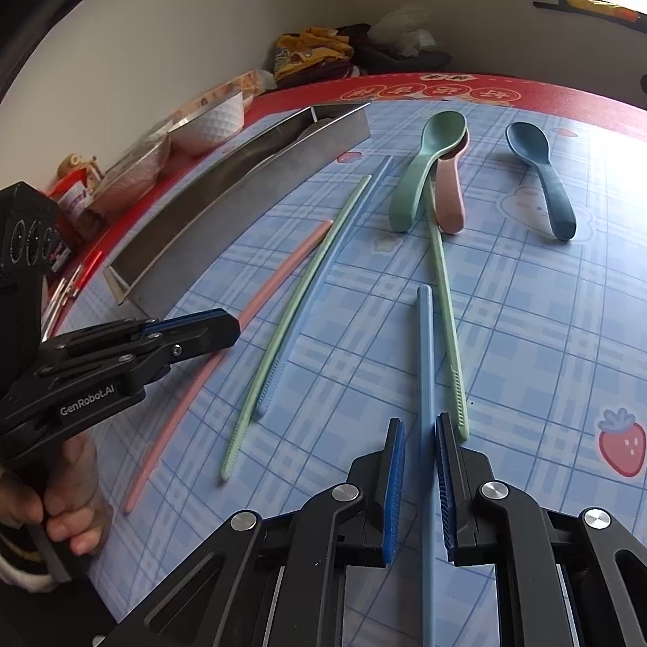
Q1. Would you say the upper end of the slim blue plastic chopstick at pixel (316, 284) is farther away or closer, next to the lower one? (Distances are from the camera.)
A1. farther away

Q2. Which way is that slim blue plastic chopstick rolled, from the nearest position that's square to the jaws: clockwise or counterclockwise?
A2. clockwise

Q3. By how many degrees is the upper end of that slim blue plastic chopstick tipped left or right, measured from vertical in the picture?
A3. right by 27°

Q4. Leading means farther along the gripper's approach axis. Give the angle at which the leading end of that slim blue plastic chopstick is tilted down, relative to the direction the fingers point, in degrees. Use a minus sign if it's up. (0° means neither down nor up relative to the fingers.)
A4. -47

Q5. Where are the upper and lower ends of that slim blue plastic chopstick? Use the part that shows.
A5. (391, 156) and (256, 420)

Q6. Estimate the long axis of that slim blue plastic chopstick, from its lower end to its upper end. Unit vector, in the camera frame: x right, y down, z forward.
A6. (0.36, -0.82, 0.45)

